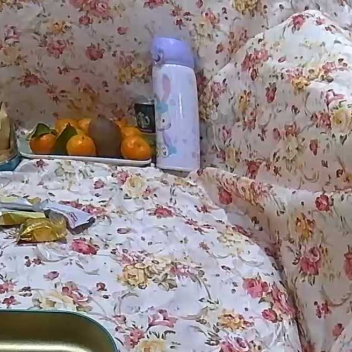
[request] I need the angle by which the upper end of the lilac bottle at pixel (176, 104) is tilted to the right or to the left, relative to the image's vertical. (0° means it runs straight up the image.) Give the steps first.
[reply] Ends: upper (170, 37); lower (178, 171)
Result: Left by 3°.
